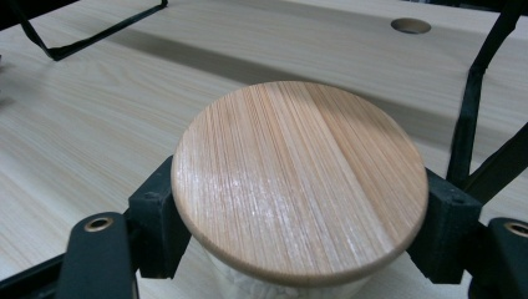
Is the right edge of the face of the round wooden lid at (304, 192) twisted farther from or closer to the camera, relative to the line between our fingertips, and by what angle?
0°.

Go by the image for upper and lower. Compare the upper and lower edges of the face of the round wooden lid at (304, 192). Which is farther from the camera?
Upper.

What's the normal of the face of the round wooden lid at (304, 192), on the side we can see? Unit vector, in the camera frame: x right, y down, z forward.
[0.01, -0.68, -0.73]

